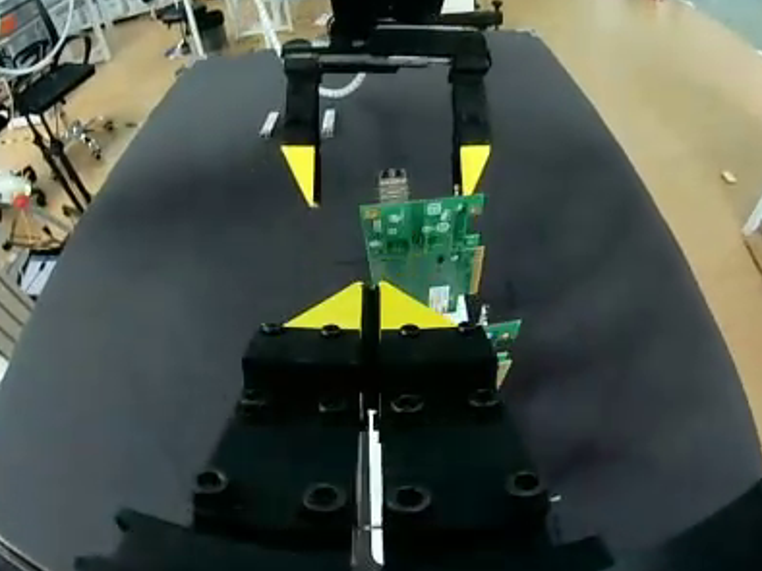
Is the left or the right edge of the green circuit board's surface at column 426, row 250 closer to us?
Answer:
the left edge
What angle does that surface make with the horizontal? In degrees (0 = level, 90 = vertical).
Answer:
90 degrees
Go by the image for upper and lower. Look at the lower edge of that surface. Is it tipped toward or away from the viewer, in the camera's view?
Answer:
away from the viewer
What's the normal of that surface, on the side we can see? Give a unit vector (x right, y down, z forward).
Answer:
(0.08, 0.84, -0.54)
